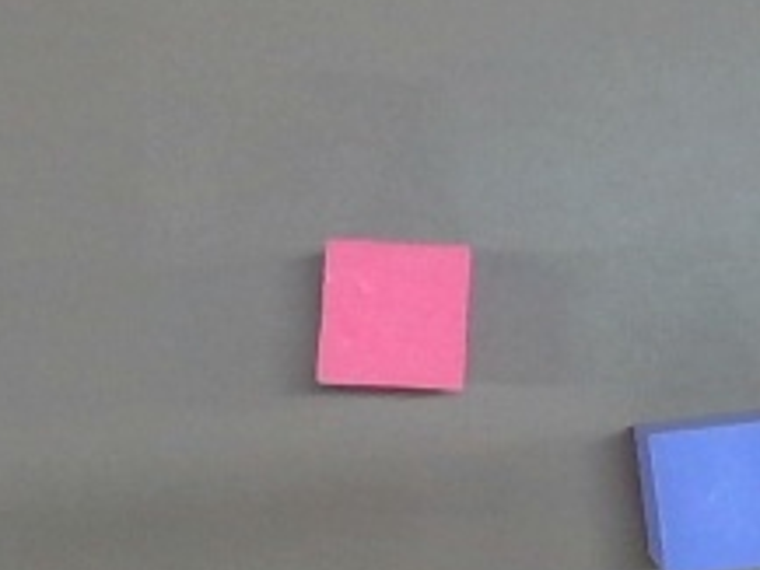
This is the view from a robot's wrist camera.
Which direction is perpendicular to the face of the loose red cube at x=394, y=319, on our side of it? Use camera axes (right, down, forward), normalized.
[-0.07, -0.05, -1.00]

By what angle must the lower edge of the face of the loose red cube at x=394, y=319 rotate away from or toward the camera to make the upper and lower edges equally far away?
turn it away from the camera by 1°

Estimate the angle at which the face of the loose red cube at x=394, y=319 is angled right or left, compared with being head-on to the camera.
left by 4°

